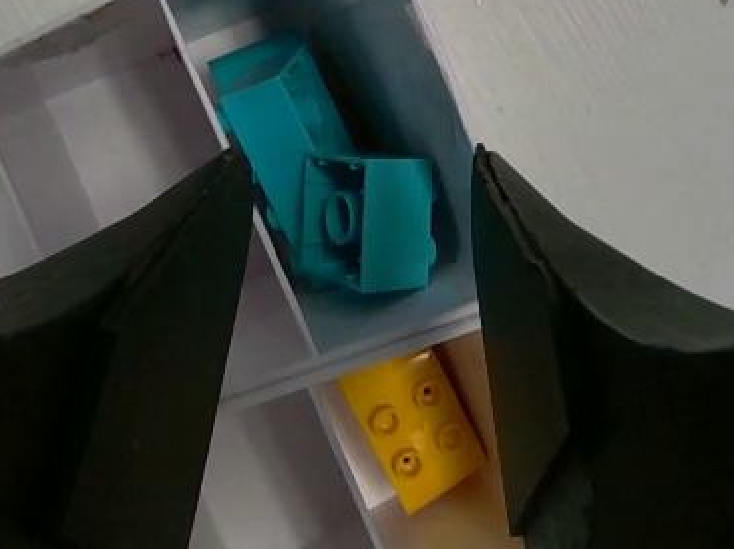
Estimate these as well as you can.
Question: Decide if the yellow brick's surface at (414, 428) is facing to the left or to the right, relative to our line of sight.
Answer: right

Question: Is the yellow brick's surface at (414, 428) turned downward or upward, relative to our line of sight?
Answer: down

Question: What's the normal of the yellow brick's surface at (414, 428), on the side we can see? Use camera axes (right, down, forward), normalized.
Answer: [0.25, 0.27, -0.93]

